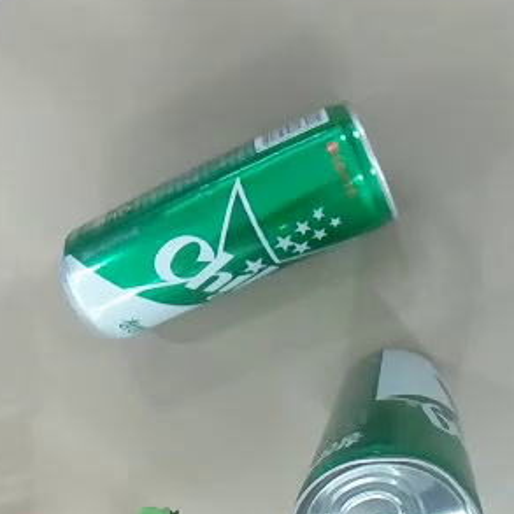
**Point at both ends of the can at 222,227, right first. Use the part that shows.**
375,155 and 72,306

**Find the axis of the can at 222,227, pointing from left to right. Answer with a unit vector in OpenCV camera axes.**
(0.89, -0.42, -0.19)

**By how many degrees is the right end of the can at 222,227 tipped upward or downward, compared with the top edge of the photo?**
27° upward

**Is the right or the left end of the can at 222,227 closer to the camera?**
the right end

